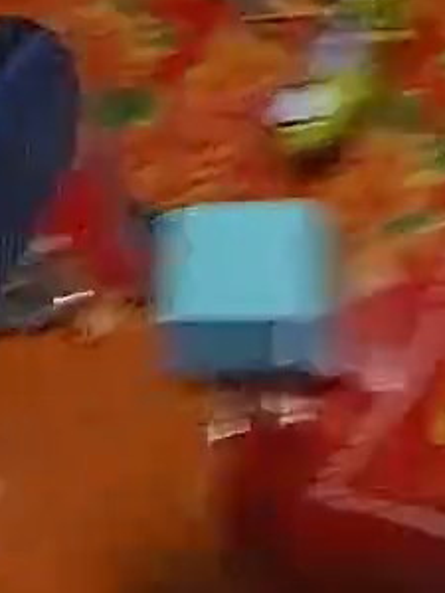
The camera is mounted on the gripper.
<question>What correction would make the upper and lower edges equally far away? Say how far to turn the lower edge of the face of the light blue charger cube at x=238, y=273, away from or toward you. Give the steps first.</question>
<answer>Normal (right, down, forward): (-0.37, -0.25, -0.89)
Result: Turn it away from me by 17°.</answer>
